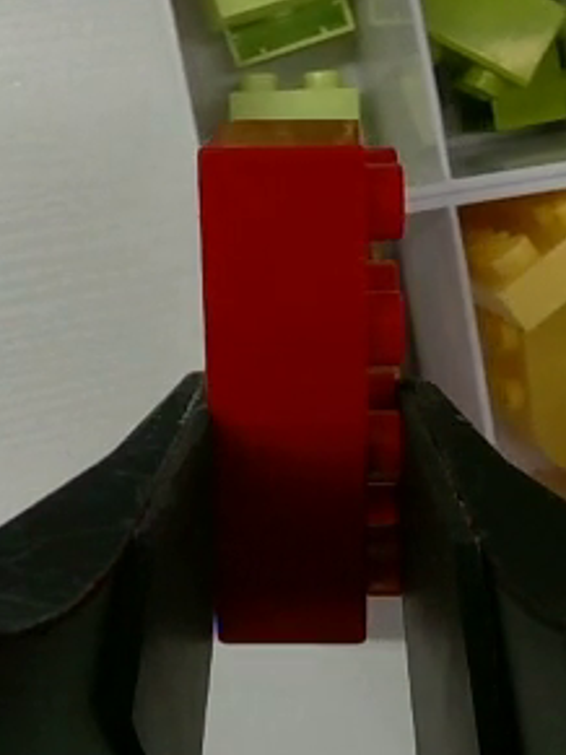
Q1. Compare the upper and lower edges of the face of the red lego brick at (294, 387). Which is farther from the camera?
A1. Lower.

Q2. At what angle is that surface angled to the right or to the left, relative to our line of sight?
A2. 2 degrees left.

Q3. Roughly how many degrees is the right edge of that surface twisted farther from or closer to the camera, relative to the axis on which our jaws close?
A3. 0 degrees.

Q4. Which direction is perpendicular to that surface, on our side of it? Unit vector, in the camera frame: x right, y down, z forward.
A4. (-0.05, 0.28, -0.96)

